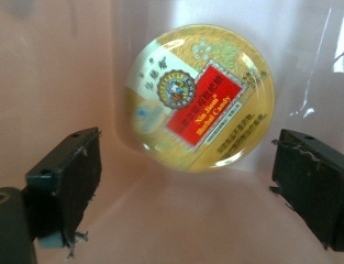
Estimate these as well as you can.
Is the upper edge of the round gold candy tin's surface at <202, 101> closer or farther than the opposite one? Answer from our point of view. Closer.
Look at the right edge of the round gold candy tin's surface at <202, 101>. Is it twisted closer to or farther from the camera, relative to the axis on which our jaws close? Closer.
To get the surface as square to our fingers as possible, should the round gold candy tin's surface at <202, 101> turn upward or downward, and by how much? Turn it 4° up.
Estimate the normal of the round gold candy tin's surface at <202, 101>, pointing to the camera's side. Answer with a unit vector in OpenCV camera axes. x=-0.15, y=0.36, z=-0.92
